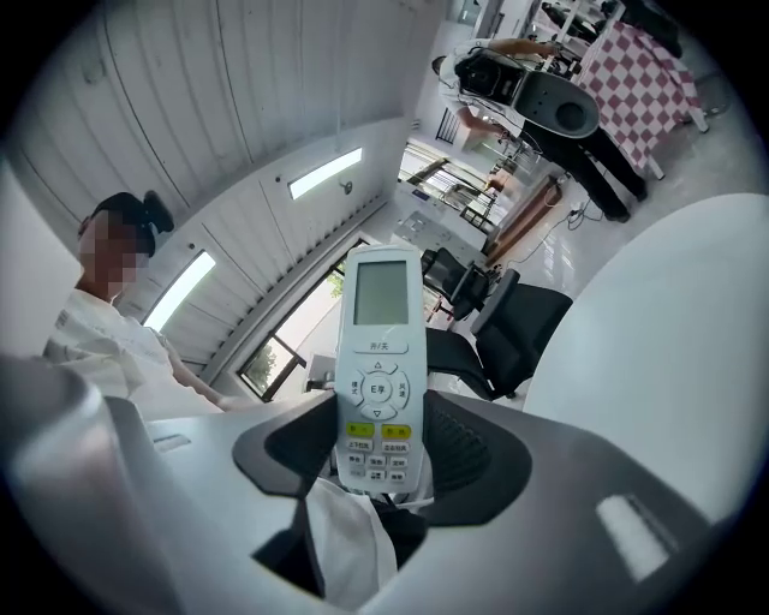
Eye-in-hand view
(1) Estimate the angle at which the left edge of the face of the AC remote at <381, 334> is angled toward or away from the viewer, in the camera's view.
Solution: Away by 5 degrees.
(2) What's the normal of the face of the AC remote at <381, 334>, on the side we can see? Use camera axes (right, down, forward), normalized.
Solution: x=-0.06, y=-0.32, z=-0.95
